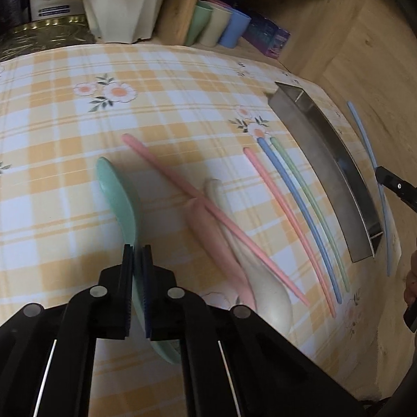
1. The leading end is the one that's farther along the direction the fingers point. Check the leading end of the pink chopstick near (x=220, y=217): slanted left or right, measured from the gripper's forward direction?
left
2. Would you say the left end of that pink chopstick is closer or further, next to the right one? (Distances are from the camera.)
closer
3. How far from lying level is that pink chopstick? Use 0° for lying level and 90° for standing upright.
0 degrees
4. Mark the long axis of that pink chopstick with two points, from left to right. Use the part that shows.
(x=122, y=135) and (x=310, y=304)
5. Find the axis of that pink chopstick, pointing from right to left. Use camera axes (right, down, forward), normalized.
[-0.75, -0.65, -0.08]
